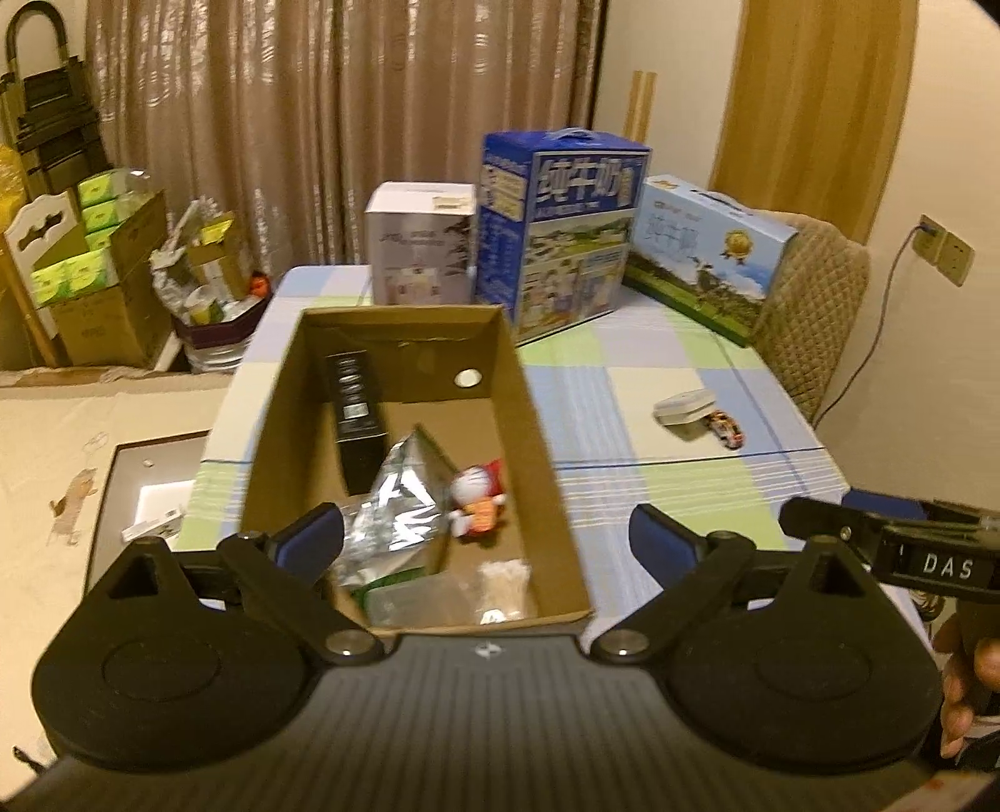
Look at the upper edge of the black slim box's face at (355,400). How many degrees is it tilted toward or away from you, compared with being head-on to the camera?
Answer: 48 deg away
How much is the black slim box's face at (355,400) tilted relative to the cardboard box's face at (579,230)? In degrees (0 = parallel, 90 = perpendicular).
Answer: 89 deg
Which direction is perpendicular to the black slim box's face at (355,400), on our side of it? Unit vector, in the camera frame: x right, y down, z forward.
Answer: [0.11, -0.73, -0.67]
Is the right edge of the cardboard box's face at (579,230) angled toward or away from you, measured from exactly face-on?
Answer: away
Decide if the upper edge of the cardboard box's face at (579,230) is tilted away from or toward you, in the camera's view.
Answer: toward
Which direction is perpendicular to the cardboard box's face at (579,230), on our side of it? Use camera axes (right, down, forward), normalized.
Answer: [0.60, 0.58, -0.55]
